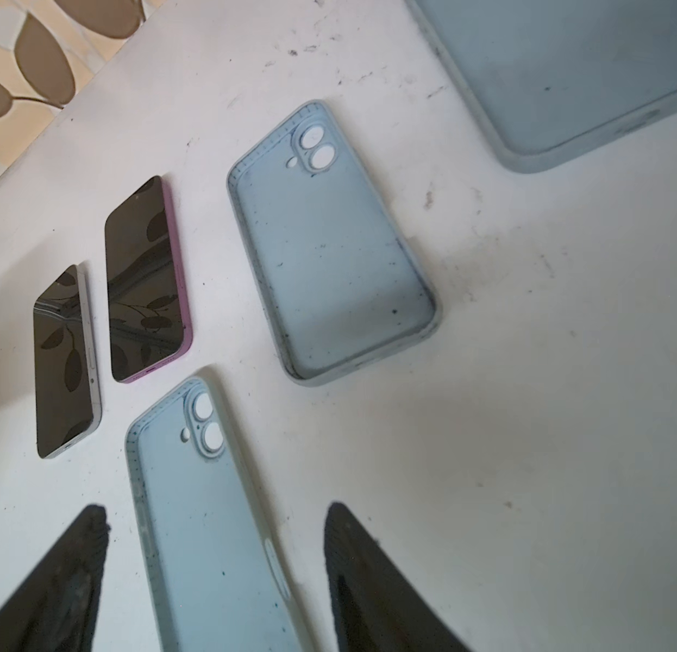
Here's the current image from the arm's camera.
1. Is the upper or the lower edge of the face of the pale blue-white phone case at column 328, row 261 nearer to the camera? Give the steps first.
Normal (right, down, forward): x=-0.32, y=-0.28, z=-0.91
Result: the lower edge
